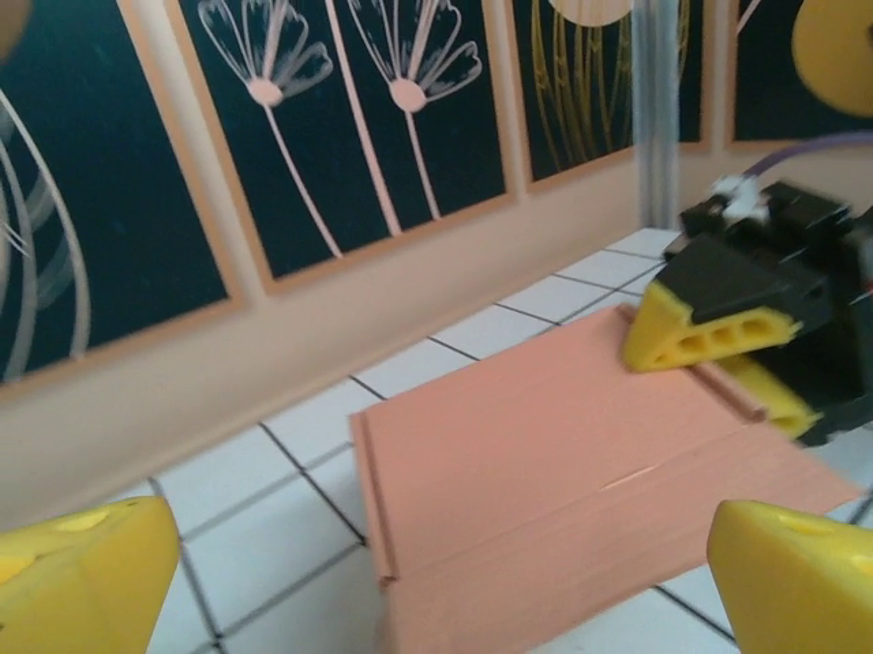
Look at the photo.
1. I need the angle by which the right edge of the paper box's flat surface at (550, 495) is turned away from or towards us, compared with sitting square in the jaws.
18° towards
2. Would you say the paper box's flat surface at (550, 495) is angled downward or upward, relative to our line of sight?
up
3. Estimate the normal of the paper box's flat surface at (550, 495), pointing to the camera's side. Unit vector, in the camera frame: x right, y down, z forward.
[-0.32, -0.81, -0.50]
